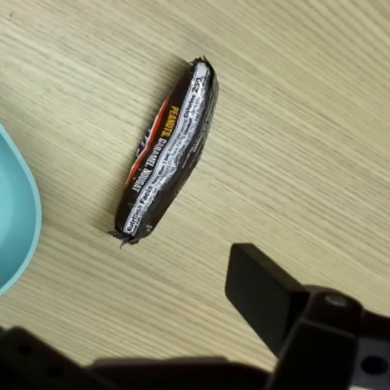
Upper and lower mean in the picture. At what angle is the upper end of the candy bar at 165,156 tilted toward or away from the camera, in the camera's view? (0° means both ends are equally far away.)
Away by 3 degrees
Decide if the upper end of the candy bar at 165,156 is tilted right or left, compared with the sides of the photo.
Right
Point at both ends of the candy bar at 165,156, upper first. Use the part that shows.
212,60 and 123,242
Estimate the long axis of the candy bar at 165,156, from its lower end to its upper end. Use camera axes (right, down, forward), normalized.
[0.43, -0.90, -0.01]
